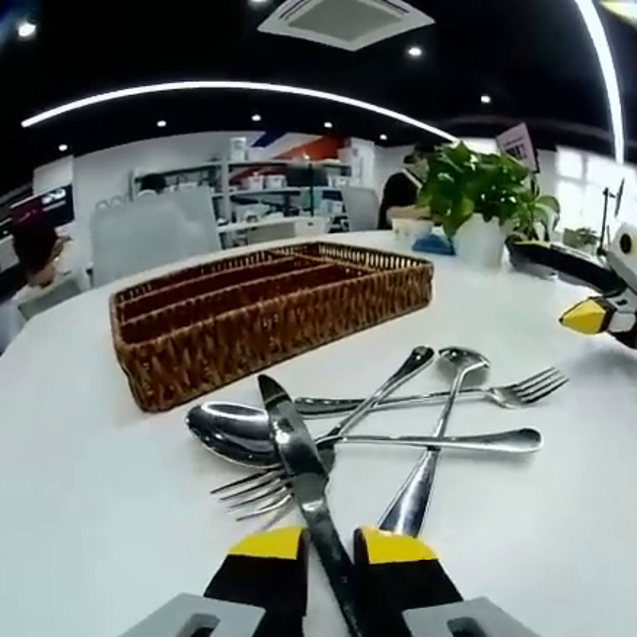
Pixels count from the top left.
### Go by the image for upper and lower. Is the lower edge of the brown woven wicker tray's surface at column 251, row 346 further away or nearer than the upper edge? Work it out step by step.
Normal (right, down, forward): [0.62, 0.24, -0.75]
Result: Further away.

